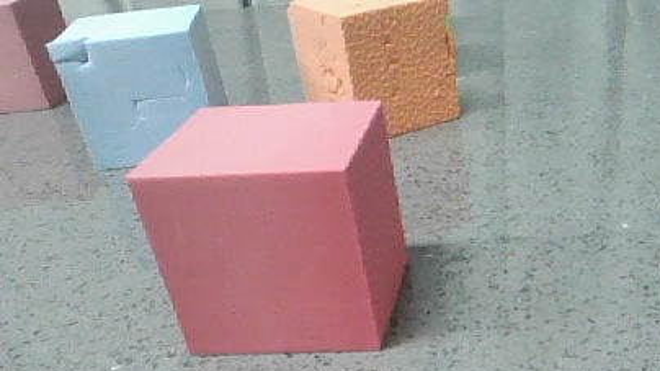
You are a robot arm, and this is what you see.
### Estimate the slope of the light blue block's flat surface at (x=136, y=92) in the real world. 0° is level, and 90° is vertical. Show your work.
Normal (right, down, forward): (0.02, 0.38, -0.92)
Up: (-0.17, -0.92, -0.36)
Result: 89°

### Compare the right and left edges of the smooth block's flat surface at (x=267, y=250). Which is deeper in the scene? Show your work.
Normal (right, down, forward): (-0.23, 0.39, -0.89)
Result: The left edge

